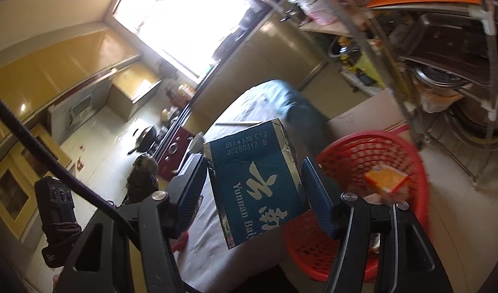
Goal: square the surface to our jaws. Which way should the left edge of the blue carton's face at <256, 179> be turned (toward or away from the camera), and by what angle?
turn it toward the camera by 5°
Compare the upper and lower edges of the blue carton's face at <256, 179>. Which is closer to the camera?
lower
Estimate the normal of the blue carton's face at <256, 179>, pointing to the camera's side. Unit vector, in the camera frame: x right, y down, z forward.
[-0.09, -0.31, -0.95]
